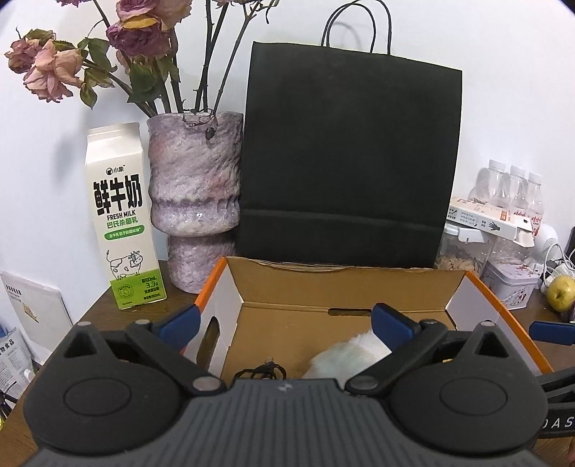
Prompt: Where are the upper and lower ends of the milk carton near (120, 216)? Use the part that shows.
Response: (112, 125) and (141, 305)

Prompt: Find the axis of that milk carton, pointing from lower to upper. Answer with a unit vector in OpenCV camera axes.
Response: x=0.02, y=-0.94, z=-0.35

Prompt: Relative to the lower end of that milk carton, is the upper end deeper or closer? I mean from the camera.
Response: Closer.

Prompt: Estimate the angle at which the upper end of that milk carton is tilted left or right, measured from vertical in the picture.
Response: Left by 9 deg.

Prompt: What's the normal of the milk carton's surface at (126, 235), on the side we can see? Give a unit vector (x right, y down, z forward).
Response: x=0.55, y=0.33, z=-0.77

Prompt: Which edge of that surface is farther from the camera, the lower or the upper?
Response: Lower.

